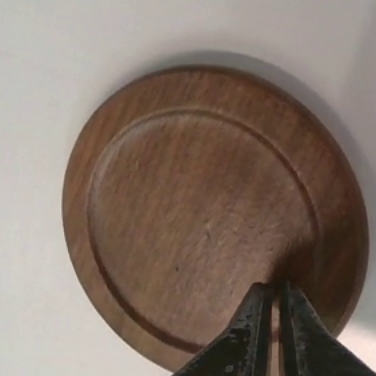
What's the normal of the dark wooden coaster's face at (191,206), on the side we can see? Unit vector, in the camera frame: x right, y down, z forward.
x=-0.48, y=0.20, z=-0.85
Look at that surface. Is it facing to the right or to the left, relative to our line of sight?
Left.
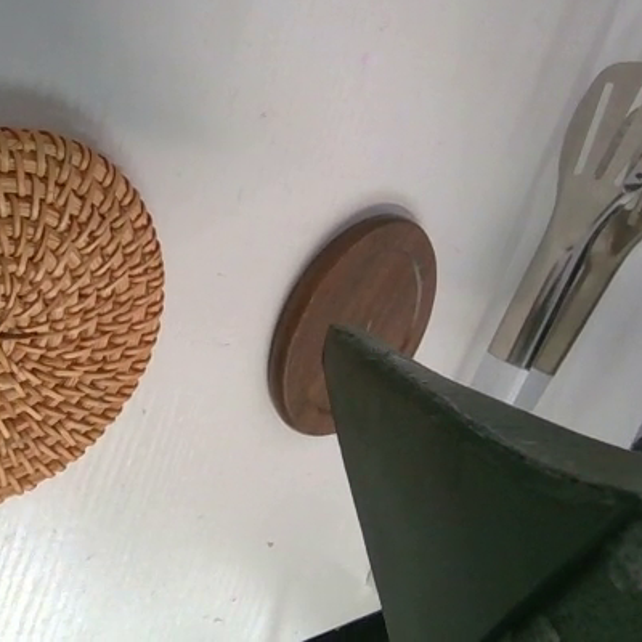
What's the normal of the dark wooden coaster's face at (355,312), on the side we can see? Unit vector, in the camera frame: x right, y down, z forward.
x=0.76, y=0.38, z=-0.54
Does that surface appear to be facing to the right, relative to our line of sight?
Yes.
